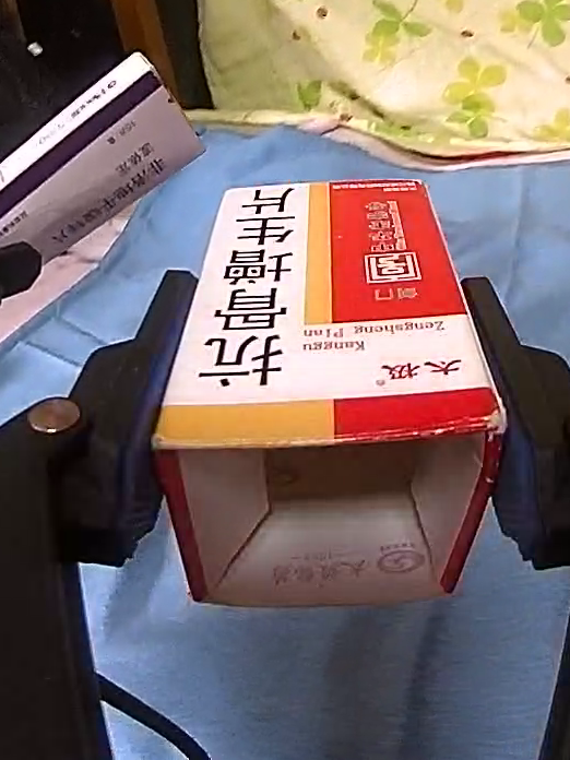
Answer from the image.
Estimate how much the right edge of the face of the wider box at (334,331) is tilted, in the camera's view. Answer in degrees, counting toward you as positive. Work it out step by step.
Normal (right, down, forward): (-0.06, -0.76, -0.65)
Result: 2

